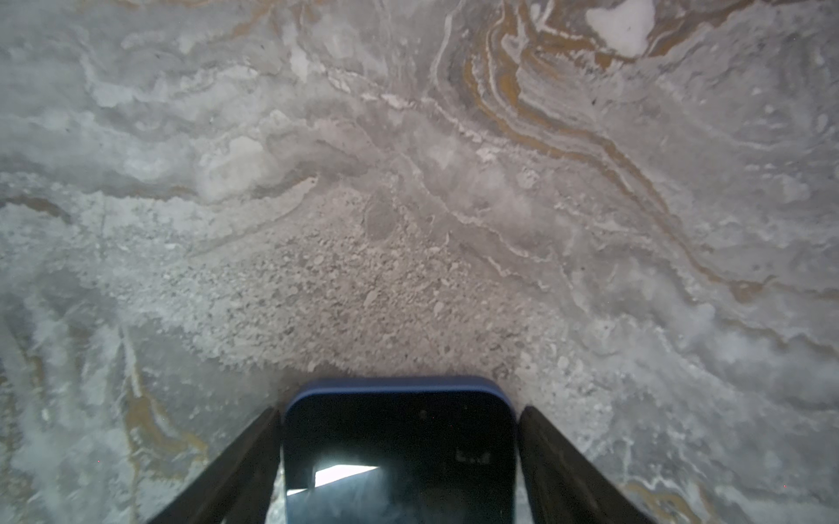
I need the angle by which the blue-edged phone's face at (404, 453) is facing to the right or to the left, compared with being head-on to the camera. 1 degree right
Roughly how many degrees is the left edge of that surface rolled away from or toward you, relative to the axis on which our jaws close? 1 degree away
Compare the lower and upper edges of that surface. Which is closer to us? Upper
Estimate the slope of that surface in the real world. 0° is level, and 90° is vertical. 1 degree
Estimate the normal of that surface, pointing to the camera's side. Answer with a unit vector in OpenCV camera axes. x=0.07, y=0.11, z=-0.99
